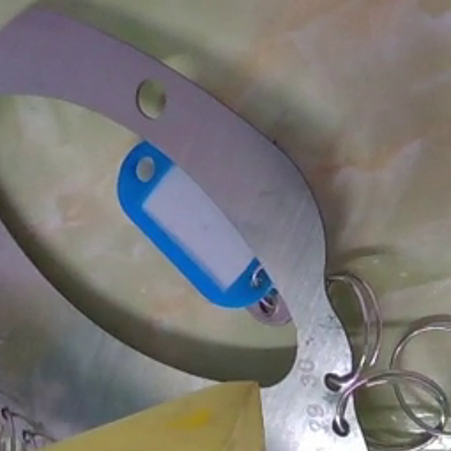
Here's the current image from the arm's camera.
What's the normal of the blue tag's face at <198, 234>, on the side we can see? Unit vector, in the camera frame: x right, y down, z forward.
(-0.50, 0.09, -0.86)
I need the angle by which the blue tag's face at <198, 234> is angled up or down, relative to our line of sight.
7 deg down
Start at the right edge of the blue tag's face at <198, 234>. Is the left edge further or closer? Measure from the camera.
further
